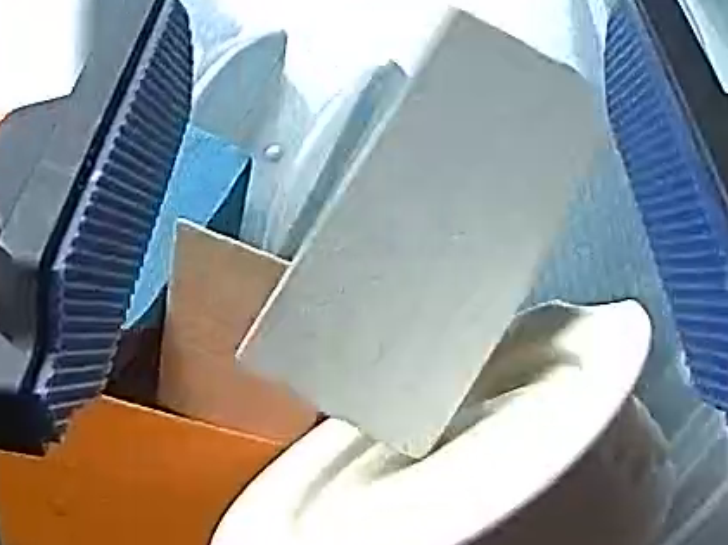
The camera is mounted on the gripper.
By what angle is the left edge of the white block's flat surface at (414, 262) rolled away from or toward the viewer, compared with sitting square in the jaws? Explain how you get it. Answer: Normal (right, down, forward): [0.15, 0.17, -0.97]
Line between the fingertips: [1.00, 0.01, -0.04]
Result: toward by 11°
